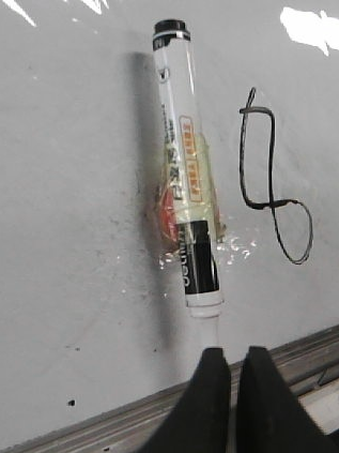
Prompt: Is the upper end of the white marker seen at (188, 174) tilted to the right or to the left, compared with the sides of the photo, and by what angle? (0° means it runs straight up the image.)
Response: To the left by 7 degrees

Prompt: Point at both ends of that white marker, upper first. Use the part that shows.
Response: (170, 19) and (205, 317)

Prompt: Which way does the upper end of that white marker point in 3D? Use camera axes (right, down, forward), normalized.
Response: [-0.11, -0.99, 0.04]

